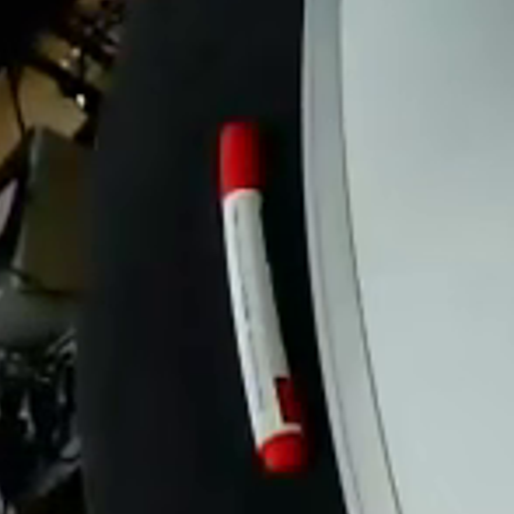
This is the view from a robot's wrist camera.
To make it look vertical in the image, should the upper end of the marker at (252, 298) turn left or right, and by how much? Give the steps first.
Ends: upper (235, 122); lower (288, 472)
Result: Turn it right by 9 degrees

